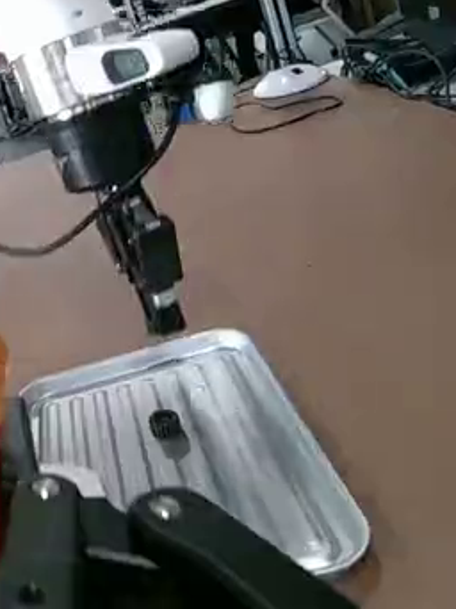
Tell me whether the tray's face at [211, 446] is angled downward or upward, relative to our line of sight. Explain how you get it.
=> Normal (right, down, forward): [-0.24, -0.86, -0.45]
Result: Up.
